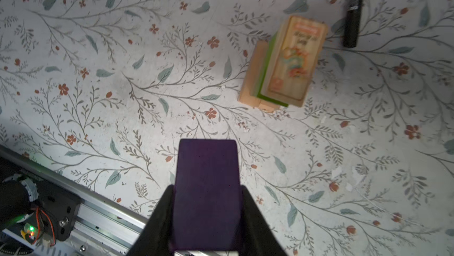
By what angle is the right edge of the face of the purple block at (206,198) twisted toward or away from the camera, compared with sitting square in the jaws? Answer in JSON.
{"direction": "none", "degrees": 0}
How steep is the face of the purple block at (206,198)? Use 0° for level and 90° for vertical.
34°
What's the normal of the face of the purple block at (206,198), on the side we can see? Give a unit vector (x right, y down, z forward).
[0.10, -0.37, -0.92]
